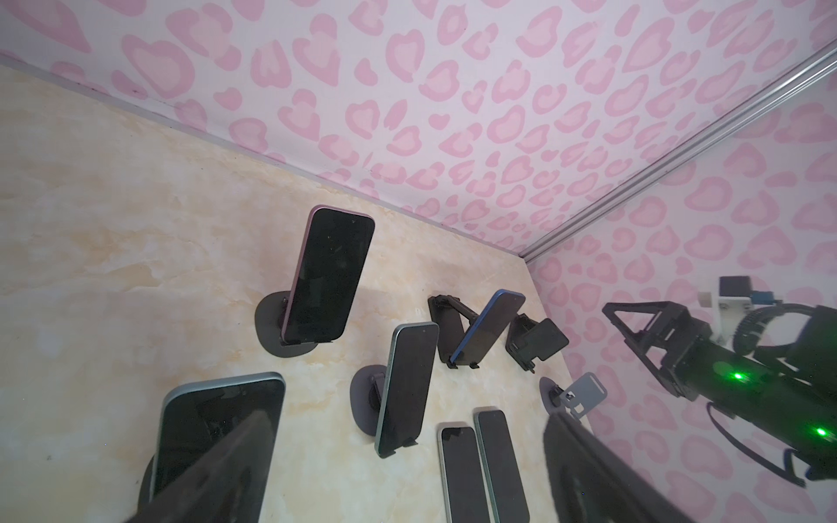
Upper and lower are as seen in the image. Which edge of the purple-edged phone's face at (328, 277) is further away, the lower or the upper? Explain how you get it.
Normal (right, down, forward): (0.58, 0.43, -0.70)
Result: lower
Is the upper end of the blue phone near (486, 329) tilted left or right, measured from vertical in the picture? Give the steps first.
Ends: upper (515, 289); lower (458, 369)
Result: right
